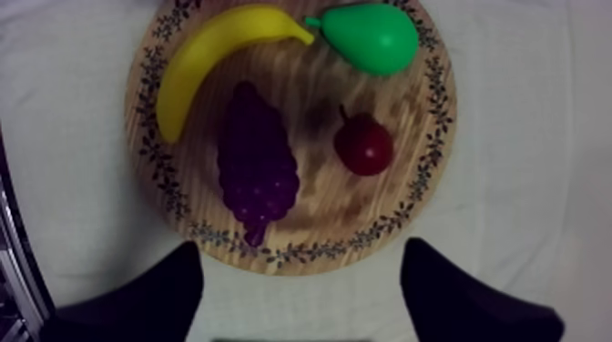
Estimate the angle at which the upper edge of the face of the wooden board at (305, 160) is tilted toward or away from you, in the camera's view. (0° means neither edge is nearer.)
toward me by 7 deg
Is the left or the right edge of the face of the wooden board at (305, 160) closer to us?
the left edge
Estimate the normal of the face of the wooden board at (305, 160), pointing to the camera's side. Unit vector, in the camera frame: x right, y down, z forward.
x=0.20, y=0.14, z=-0.97
